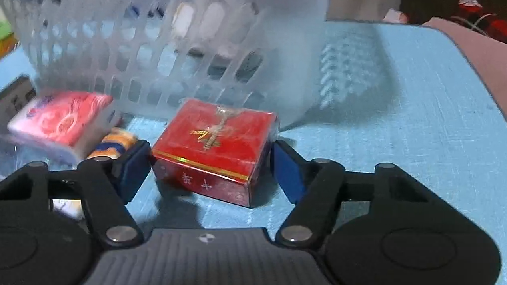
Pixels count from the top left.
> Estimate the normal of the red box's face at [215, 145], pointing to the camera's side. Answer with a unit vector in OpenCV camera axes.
(-0.03, -0.57, -0.82)
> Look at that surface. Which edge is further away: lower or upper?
upper
